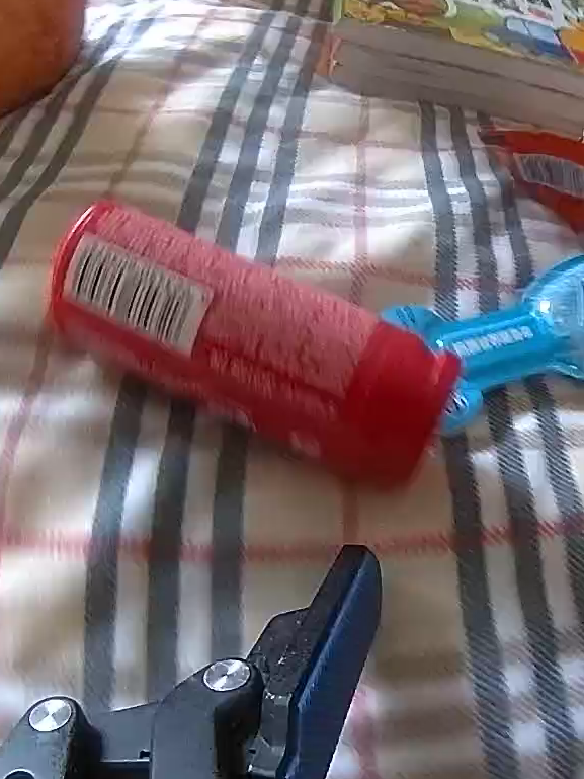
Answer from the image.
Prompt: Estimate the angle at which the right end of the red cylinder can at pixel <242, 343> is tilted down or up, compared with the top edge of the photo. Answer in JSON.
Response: {"direction": "down", "degrees": 27}

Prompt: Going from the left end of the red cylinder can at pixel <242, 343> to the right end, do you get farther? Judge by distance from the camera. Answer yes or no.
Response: no

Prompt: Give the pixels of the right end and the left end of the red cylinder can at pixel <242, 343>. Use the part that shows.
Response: <431, 437> and <58, 246>

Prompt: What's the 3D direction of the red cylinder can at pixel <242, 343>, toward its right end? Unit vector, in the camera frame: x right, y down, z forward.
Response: x=0.89, y=0.44, z=-0.11

